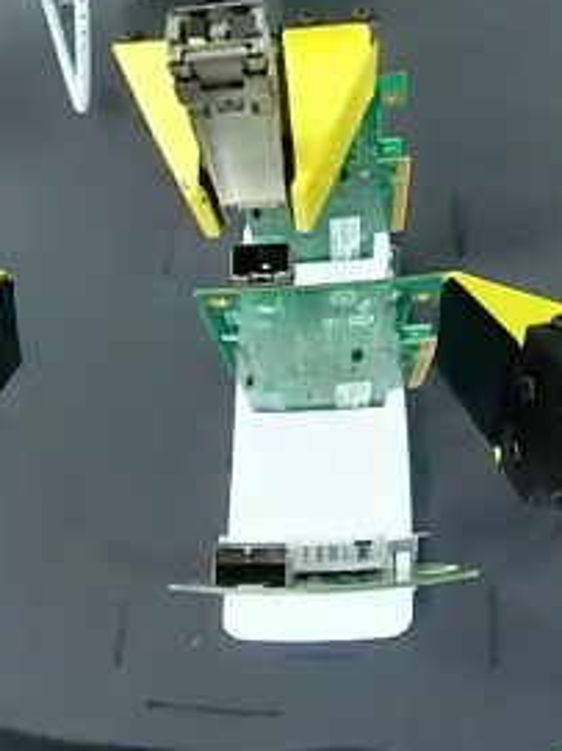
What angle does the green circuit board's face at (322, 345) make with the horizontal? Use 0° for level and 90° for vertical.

89 deg

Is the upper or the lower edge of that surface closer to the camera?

the upper edge

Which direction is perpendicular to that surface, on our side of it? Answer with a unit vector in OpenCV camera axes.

[0.01, 0.94, -0.33]

